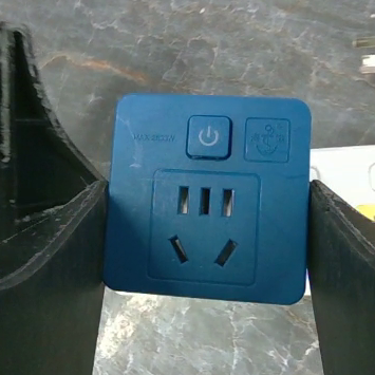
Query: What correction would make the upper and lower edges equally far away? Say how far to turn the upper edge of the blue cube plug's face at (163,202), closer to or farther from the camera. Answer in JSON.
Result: {"turn": "none", "degrees": 0}
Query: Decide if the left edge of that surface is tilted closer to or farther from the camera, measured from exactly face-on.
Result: Farther
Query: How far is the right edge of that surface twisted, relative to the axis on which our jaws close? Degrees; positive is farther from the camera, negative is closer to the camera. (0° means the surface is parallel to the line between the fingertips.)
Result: -7
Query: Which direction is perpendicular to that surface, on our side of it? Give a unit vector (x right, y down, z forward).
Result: (-0.18, -0.02, -0.98)
